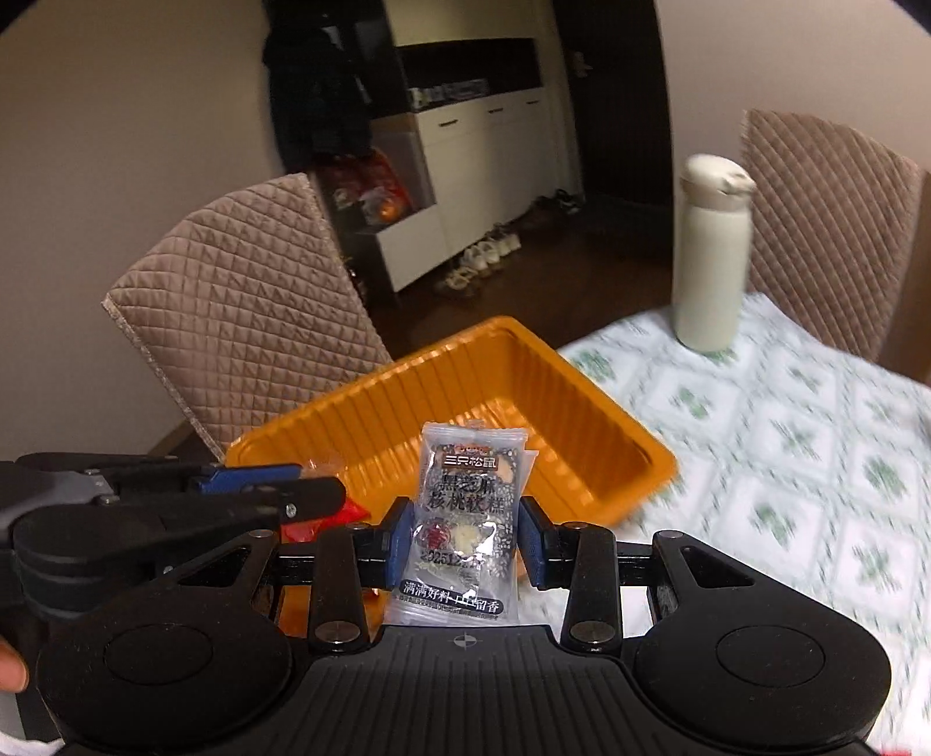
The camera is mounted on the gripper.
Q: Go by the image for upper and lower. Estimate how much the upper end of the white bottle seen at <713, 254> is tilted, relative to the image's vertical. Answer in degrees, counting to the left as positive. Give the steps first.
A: Ends: upper <718, 156>; lower <700, 352>
Result: -5
